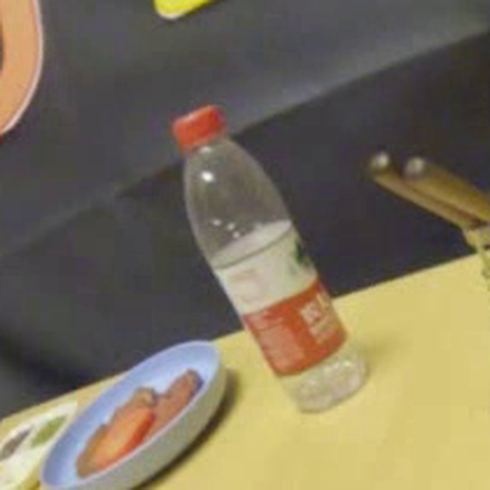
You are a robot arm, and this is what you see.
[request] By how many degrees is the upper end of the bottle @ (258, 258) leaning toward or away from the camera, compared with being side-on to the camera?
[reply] 8 deg toward
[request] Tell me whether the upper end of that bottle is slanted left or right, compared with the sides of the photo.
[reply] left
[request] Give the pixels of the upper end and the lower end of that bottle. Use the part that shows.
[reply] (192, 113) and (341, 398)
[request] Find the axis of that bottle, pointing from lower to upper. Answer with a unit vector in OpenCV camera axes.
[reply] (-0.46, -0.88, -0.10)
